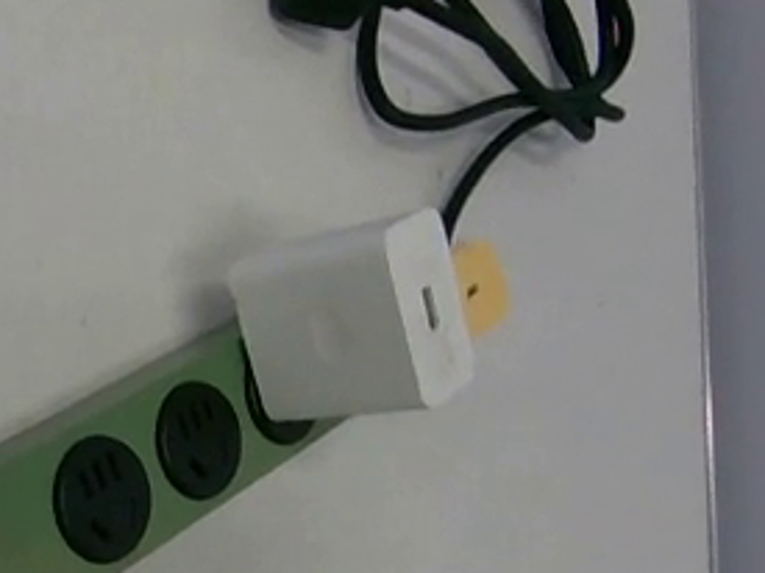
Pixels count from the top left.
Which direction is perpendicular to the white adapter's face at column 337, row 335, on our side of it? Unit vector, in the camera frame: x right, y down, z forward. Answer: [-0.49, 0.29, -0.82]
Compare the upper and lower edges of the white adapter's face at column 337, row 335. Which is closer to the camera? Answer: upper
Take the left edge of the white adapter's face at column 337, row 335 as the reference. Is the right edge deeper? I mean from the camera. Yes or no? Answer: no
